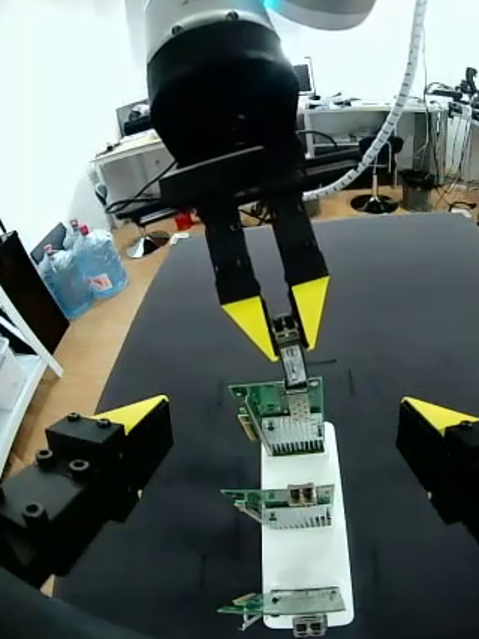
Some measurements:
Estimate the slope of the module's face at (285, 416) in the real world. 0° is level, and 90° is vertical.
83°
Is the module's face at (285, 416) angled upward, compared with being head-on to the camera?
No
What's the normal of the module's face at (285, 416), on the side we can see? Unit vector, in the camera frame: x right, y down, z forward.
(-0.09, 0.63, -0.77)
